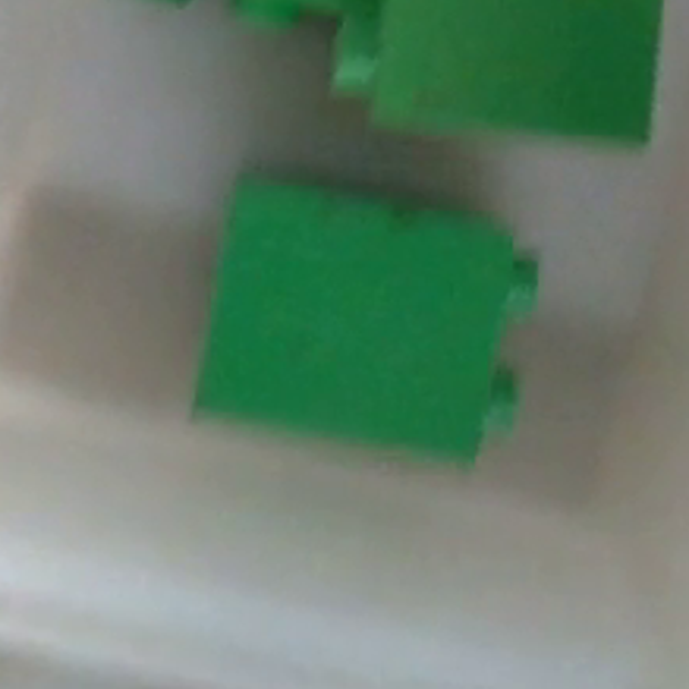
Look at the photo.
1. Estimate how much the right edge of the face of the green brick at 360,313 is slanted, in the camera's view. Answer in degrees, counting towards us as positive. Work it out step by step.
Normal (right, down, forward): x=0.05, y=0.22, z=-0.97
Result: -4
